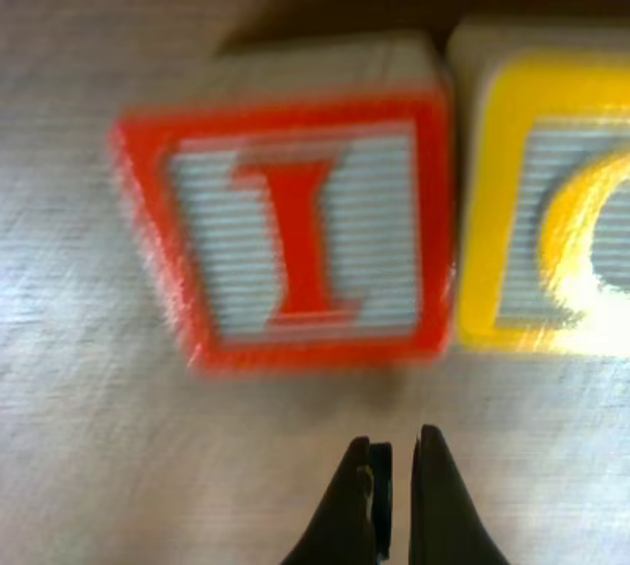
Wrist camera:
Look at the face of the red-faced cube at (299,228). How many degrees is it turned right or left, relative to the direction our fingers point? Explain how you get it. Normal (right, down, forward): (-0.13, 0.54, -0.83)
Fingers: (0.12, -0.44, 0.89)
Result: left by 1 deg
